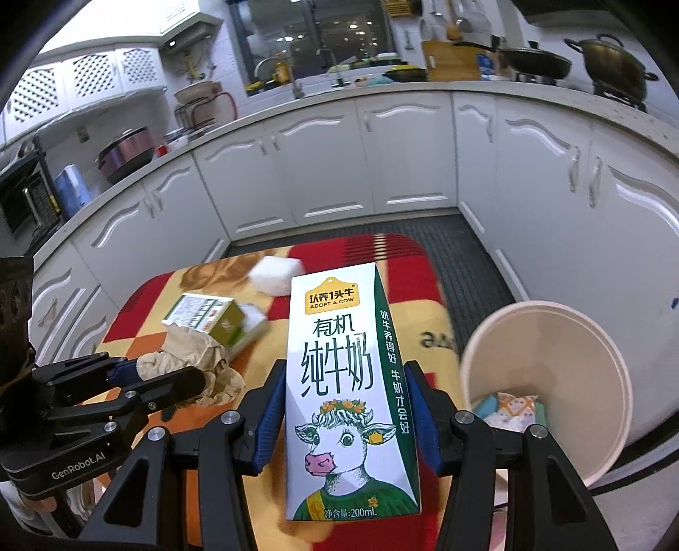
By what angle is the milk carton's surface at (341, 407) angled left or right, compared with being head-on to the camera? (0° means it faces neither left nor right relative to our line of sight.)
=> 13 degrees left
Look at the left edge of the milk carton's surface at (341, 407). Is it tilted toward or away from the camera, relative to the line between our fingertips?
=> Away from the camera
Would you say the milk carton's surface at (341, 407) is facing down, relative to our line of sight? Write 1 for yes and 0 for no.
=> 0
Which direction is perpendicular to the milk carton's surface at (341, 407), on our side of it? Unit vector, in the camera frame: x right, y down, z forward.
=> (-0.22, -0.68, -0.70)
